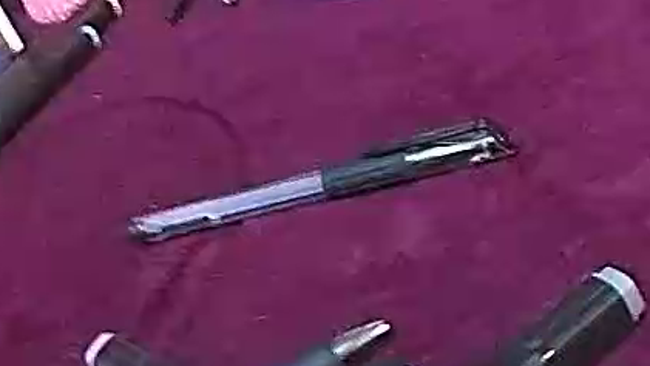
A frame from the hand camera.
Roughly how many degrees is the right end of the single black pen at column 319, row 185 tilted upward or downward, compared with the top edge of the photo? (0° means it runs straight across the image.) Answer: 15° up
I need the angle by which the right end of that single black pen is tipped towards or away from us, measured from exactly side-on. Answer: 26° towards
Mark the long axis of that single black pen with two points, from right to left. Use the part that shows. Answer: column 510, row 135 and column 131, row 236
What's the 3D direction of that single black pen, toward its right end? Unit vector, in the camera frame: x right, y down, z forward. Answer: (0.88, -0.23, -0.41)
